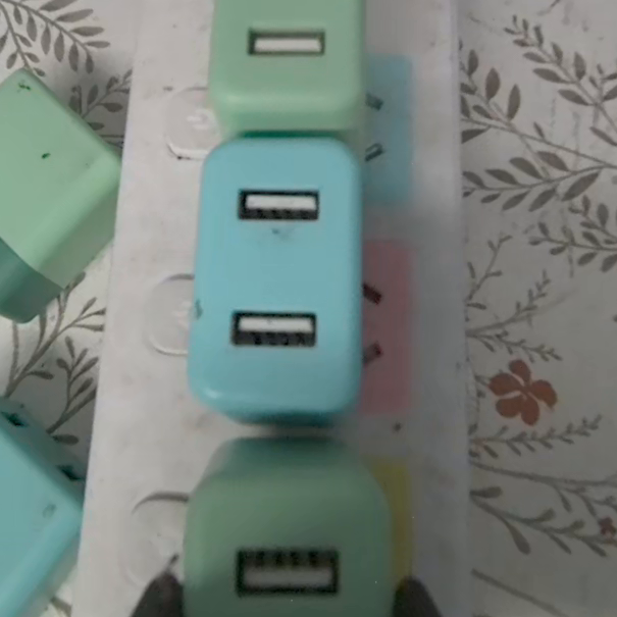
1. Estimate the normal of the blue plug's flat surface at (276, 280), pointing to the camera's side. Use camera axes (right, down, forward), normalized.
(-0.04, -0.17, -0.98)
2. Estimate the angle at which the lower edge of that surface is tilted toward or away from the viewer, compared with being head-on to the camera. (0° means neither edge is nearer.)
12 degrees toward the viewer
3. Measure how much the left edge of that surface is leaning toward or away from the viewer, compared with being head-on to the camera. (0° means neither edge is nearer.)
5 degrees away from the viewer
